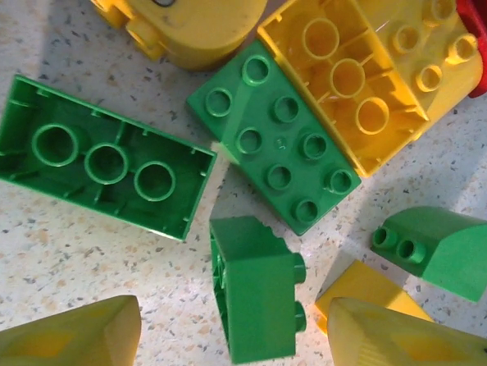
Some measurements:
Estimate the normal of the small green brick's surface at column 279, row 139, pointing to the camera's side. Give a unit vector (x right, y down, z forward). [0.18, 0.16, -0.97]
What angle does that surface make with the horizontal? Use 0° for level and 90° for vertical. 2°
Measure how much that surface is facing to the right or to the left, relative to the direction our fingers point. right by 9°
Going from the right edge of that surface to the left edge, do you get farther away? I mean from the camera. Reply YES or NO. NO
